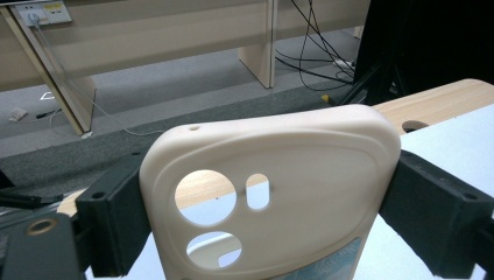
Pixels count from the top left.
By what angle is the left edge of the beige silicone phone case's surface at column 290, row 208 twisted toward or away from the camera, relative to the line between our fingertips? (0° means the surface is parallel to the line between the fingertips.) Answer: 7 degrees toward
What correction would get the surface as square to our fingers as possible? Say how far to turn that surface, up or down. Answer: Turn it 6 degrees up
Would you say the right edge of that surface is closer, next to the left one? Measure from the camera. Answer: No
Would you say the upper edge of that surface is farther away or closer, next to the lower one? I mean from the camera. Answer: Closer
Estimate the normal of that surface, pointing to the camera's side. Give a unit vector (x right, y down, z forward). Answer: (0.12, 0.40, -0.91)
